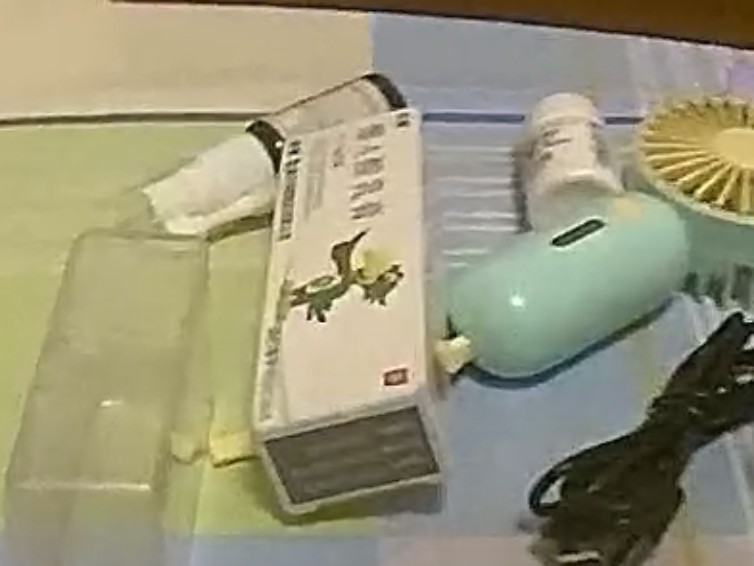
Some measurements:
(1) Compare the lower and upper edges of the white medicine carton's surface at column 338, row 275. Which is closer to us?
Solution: The lower edge
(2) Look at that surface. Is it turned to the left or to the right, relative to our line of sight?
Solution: To the left
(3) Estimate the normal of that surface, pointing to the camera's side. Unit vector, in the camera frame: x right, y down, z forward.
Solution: x=-0.28, y=-0.79, z=-0.55
